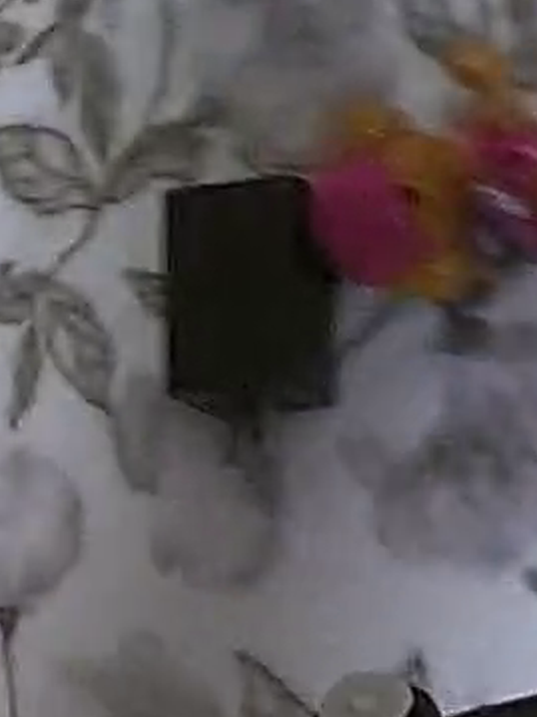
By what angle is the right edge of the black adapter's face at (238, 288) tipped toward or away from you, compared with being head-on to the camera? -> 30 degrees toward
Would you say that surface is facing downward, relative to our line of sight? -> No
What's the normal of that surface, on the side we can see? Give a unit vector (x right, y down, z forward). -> x=-0.47, y=-0.20, z=-0.86
